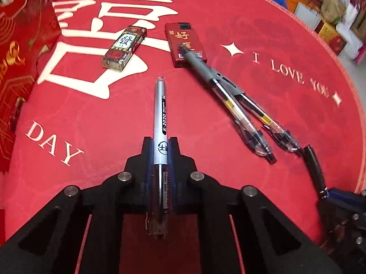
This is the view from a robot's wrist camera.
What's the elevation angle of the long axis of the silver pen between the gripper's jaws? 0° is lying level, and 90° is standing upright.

0 degrees

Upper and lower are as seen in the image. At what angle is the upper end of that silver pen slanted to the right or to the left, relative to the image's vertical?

1 degree right

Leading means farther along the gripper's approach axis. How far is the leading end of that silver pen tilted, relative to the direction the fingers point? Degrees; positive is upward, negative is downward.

42

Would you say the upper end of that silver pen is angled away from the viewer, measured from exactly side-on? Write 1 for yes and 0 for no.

1

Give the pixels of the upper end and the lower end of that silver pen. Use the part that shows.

(160, 76) and (159, 236)

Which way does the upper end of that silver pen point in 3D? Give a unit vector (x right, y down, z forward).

x=-0.05, y=-0.94, z=0.34

